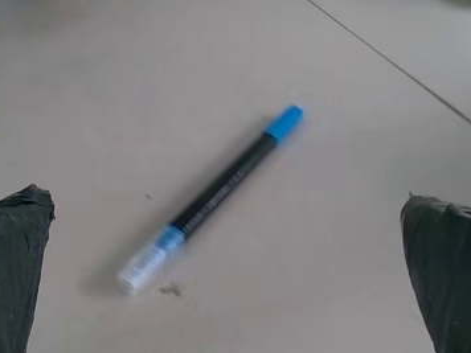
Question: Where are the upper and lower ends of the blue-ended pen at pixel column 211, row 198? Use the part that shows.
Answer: column 300, row 108 and column 123, row 287

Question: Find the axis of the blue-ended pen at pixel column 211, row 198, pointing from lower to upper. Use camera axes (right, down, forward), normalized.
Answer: (0.54, -0.56, 0.62)

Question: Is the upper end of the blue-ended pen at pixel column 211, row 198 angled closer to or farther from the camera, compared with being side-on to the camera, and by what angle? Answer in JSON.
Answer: {"direction": "farther", "degrees": 37}

